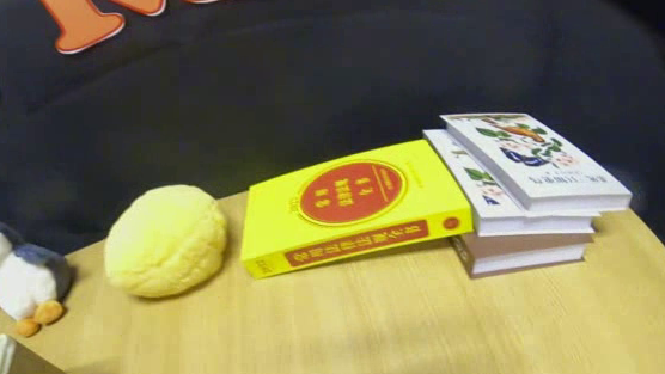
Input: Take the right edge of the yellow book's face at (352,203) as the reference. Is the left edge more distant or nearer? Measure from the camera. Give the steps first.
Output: Normal (right, down, forward): [-0.33, -0.78, -0.53]
Result: More distant.
